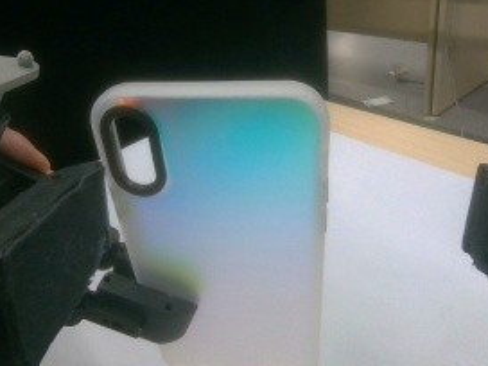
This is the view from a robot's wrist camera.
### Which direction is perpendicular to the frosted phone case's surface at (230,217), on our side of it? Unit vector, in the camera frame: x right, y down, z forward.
x=-0.10, y=0.56, z=-0.82

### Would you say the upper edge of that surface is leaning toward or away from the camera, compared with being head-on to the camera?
Toward.

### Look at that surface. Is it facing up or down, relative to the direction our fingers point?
Down.

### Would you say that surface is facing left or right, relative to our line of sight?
Left.

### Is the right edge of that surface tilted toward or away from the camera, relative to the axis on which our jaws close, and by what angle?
Toward by 5 degrees.

